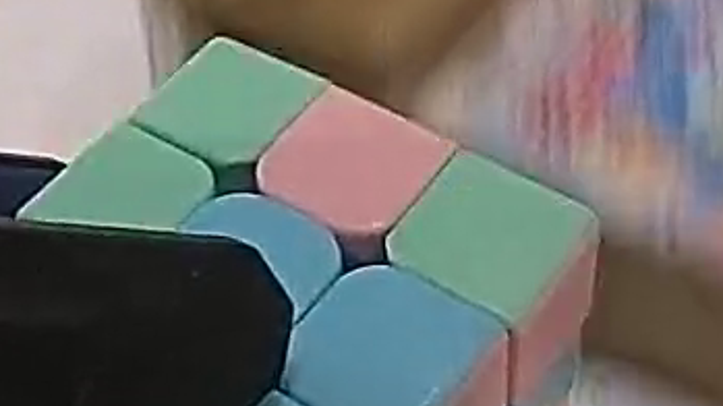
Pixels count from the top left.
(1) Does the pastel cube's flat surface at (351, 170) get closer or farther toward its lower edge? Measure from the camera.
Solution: closer
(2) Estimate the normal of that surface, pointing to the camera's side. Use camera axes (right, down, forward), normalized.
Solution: [-0.05, -0.59, -0.81]
